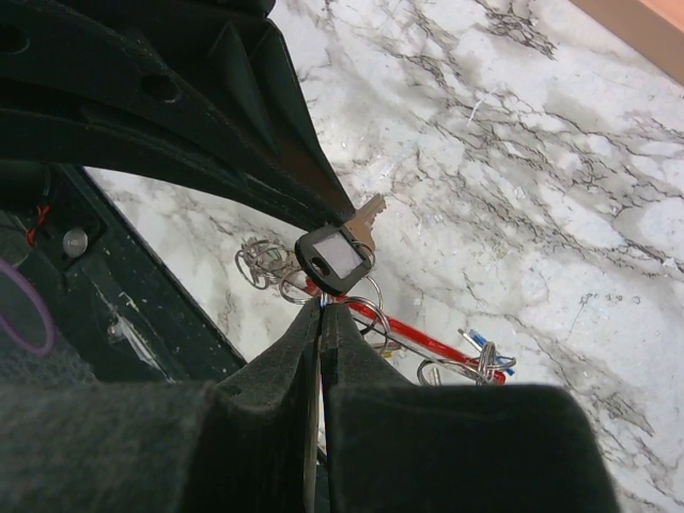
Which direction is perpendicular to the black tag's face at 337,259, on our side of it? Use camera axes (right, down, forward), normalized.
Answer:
[0.60, -0.49, -0.63]
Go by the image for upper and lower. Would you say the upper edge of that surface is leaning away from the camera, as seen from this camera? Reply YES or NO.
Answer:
YES
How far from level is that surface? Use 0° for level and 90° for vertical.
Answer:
59 degrees
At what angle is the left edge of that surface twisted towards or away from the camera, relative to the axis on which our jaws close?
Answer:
36 degrees towards
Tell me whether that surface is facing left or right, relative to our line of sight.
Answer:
right
